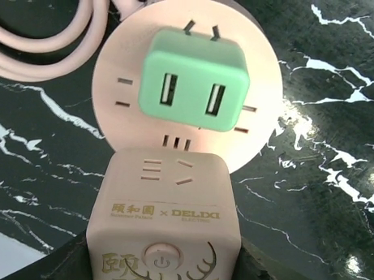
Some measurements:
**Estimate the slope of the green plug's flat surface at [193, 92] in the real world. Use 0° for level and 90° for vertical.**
2 degrees

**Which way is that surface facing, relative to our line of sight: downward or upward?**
downward

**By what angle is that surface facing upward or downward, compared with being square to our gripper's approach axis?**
upward by 13 degrees

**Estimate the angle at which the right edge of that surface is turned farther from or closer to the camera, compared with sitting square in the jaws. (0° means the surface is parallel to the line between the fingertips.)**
closer to the camera by 4 degrees

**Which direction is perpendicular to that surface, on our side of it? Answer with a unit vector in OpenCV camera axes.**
x=-0.02, y=0.44, z=-0.90

